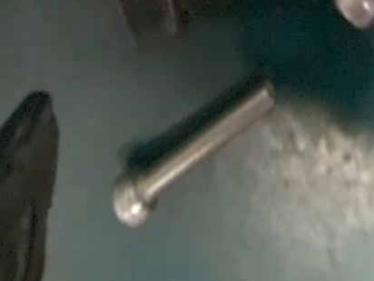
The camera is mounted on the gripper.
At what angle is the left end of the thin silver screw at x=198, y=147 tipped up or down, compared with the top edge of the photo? Down by 37 degrees.
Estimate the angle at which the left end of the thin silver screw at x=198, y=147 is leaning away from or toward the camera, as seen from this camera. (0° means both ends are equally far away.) Away from the camera by 27 degrees.
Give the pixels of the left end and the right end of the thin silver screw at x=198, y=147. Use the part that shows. x=115, y=211 and x=274, y=89
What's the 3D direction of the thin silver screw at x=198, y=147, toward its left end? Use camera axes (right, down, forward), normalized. (-0.75, 0.47, 0.46)
